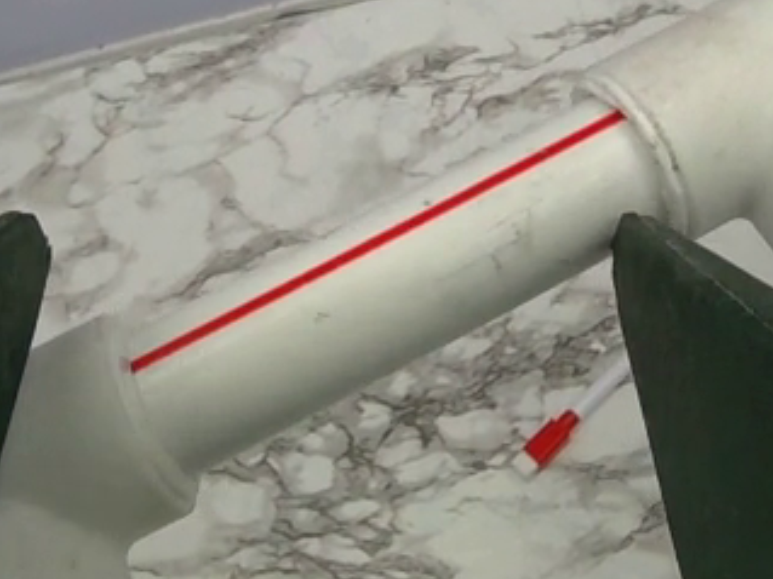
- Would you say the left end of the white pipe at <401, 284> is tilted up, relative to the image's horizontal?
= No.
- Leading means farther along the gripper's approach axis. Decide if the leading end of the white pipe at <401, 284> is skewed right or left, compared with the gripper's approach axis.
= Right.
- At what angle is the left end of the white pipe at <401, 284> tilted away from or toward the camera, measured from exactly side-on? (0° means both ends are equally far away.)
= 2° toward the camera.
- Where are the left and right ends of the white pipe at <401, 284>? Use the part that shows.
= <152, 427> and <641, 144>
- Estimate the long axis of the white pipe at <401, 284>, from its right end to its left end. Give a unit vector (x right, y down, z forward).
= [-0.87, 0.50, -0.01]
